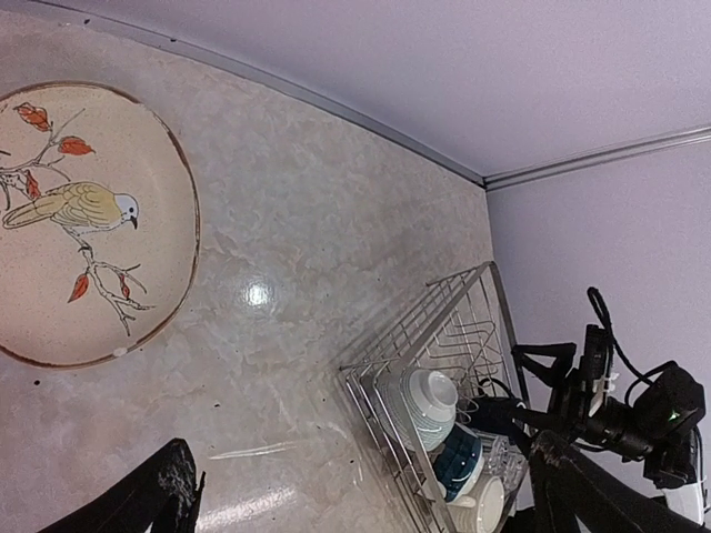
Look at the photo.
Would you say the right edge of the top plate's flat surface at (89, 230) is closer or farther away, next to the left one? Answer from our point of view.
Farther away.
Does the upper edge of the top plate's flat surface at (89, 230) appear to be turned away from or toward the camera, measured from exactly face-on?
Away.
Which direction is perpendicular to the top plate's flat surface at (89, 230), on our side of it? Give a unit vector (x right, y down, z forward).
(0.78, -0.12, -0.61)
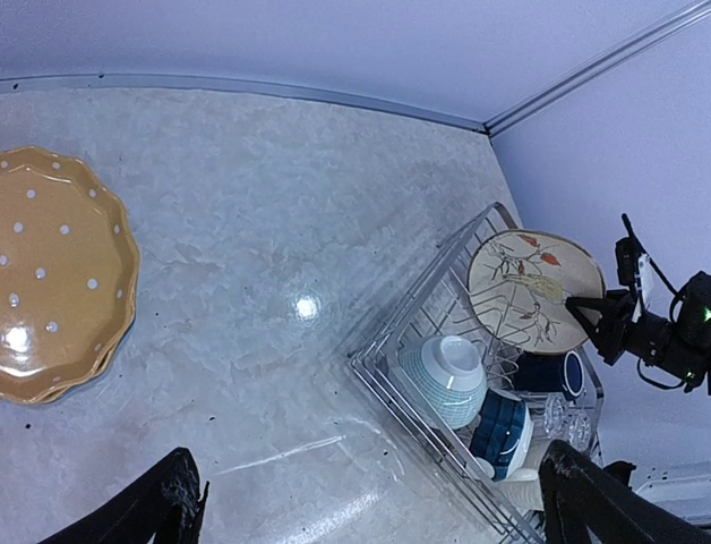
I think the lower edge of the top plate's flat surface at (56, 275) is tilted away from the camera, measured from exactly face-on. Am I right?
No.
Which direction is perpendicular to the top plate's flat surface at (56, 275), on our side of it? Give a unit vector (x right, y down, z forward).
(0.68, -0.25, -0.69)
